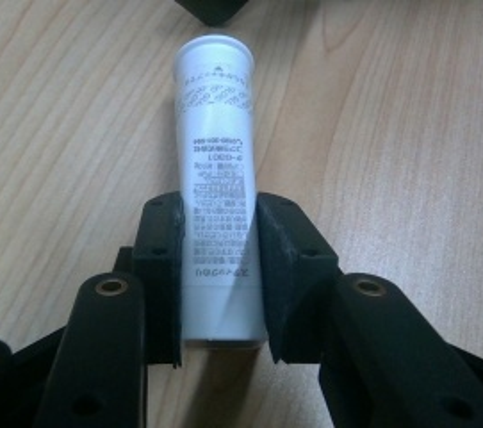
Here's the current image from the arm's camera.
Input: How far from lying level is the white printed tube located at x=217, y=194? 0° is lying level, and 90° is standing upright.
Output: 6 degrees
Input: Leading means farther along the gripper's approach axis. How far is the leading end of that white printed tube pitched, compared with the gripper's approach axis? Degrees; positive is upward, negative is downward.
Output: 54
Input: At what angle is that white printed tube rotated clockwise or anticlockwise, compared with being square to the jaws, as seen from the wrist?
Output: anticlockwise by 1 degree
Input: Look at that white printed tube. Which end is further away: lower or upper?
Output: the upper end
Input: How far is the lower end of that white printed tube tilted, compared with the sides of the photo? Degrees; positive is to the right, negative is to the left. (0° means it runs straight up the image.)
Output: 2
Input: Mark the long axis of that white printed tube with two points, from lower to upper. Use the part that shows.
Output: x=223, y=347 and x=210, y=36
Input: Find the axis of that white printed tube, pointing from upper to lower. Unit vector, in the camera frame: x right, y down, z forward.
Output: [0.06, 0.95, -0.32]
